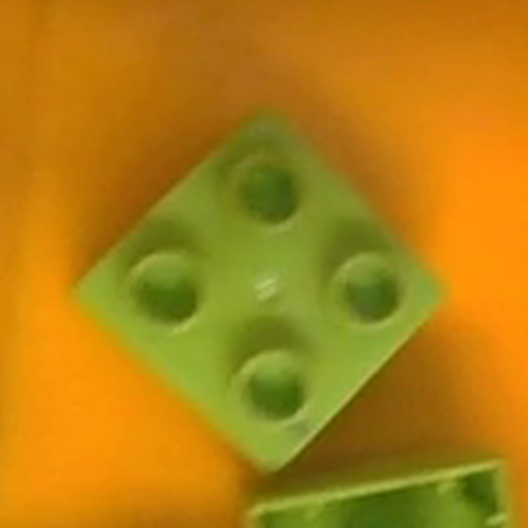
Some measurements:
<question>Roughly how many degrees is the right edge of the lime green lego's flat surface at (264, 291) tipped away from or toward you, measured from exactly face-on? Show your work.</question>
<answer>Normal (right, down, forward): (0.17, -0.05, -0.98)
Result: away by 10°</answer>
